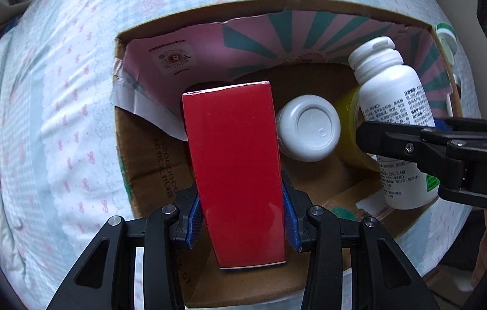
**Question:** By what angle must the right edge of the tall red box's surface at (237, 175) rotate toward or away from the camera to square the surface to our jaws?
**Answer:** turn it 1 deg toward the camera

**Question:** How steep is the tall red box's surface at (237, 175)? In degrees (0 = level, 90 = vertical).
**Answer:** 10 deg

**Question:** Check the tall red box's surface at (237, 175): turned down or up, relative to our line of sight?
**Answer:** down

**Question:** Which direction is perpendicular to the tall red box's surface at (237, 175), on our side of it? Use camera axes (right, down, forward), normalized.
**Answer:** x=0.02, y=0.21, z=-0.98

